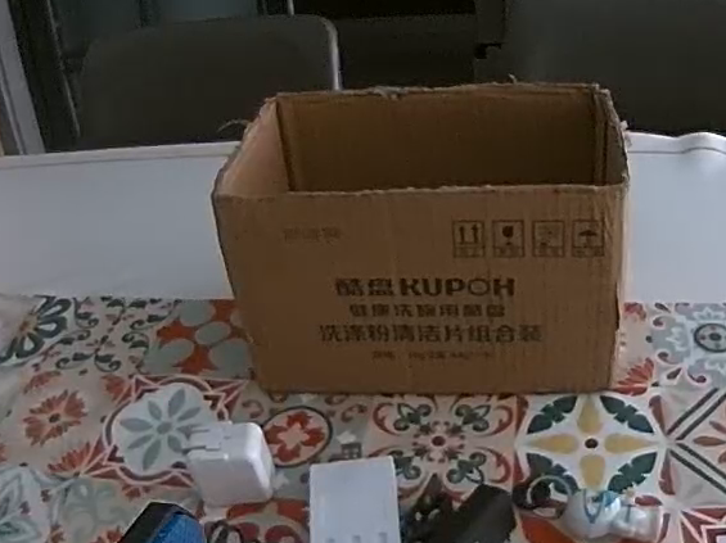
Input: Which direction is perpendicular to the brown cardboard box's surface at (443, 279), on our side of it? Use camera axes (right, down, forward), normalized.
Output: x=-0.16, y=0.60, z=-0.79
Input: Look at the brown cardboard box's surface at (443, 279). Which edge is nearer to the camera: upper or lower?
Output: The upper edge.
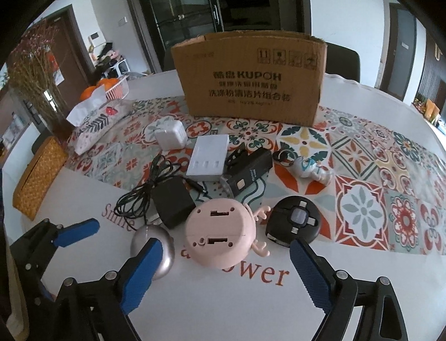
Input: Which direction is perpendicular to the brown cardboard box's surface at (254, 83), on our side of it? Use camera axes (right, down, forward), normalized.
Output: x=-0.30, y=0.79, z=-0.53
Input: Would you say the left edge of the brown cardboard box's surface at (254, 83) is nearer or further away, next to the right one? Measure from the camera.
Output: Further away.
